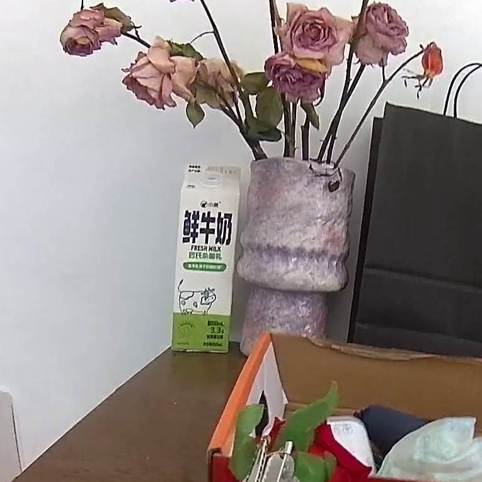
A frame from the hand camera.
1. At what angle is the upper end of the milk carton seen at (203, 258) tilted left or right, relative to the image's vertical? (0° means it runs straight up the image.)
4 deg right
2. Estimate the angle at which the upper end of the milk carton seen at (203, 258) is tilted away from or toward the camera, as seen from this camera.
4 deg toward
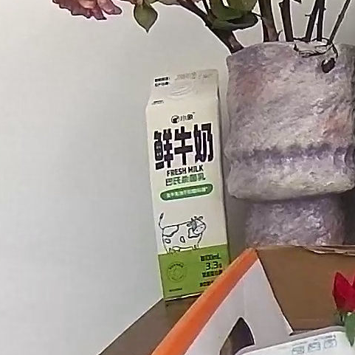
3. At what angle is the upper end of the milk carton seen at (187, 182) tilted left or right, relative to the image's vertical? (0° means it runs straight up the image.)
4 deg left
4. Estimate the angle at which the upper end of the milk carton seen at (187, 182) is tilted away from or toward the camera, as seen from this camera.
2 deg toward
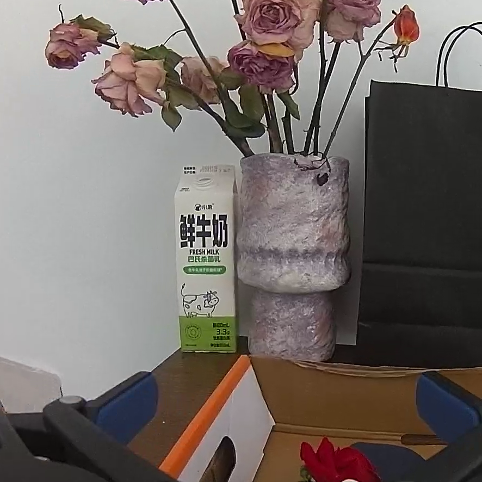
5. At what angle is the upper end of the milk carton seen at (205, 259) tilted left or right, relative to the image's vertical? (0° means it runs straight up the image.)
1 deg left
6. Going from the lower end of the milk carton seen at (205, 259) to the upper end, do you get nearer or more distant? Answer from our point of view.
Nearer
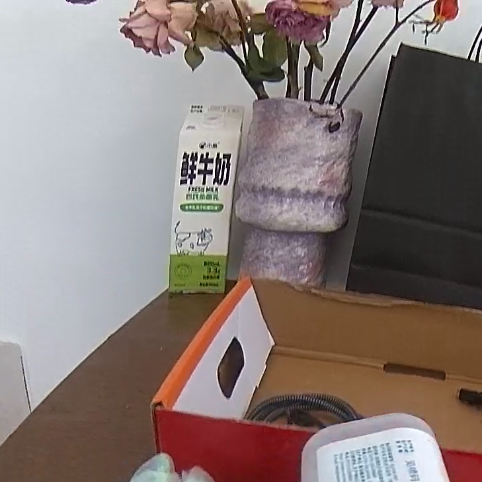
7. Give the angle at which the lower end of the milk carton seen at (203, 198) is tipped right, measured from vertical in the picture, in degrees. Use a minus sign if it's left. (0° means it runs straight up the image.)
-6
